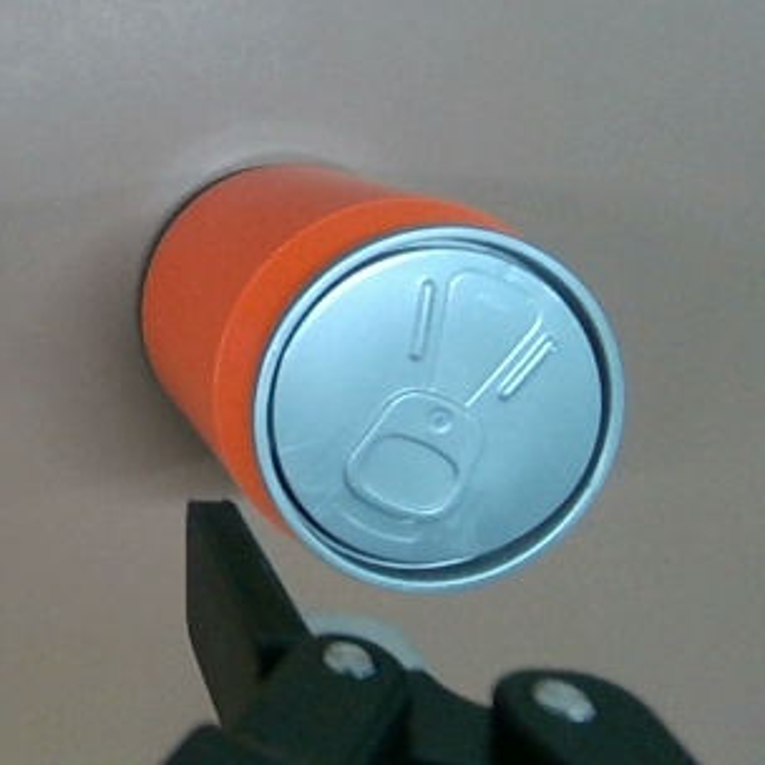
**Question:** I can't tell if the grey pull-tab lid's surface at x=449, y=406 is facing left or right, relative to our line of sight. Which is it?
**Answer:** Right

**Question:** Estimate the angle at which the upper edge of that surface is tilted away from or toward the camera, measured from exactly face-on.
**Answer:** 21° toward

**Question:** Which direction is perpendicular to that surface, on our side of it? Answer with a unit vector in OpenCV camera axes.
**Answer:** [0.39, 0.30, -0.87]

